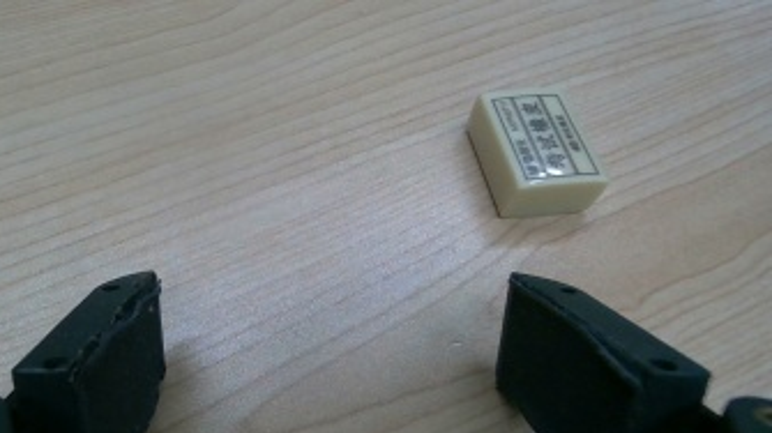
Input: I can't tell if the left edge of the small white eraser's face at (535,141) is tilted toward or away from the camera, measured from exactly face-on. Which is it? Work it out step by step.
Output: Normal (right, down, forward): [0.14, -0.58, -0.80]
Result: toward the camera
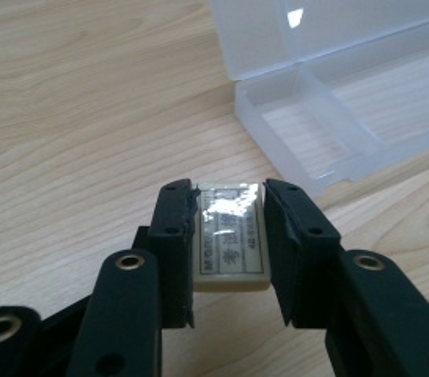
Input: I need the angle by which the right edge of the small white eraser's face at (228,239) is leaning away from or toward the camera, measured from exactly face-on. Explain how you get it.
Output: Normal (right, down, forward): [0.08, -0.61, -0.79]
Result: 7° away from the camera
